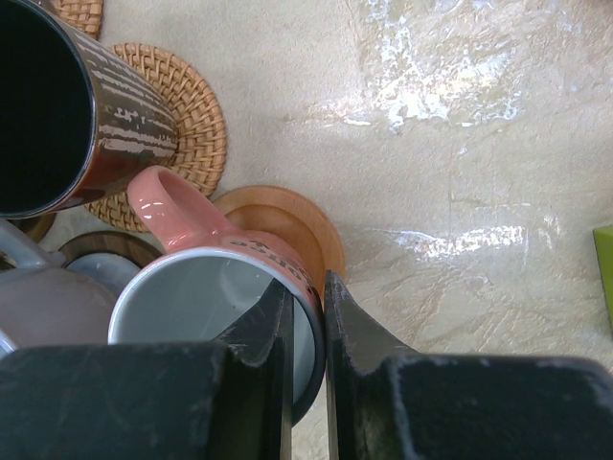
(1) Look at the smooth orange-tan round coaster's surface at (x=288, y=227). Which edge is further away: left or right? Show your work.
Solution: Normal (right, down, forward): [-0.13, 0.15, -0.98]
Result: The left edge.
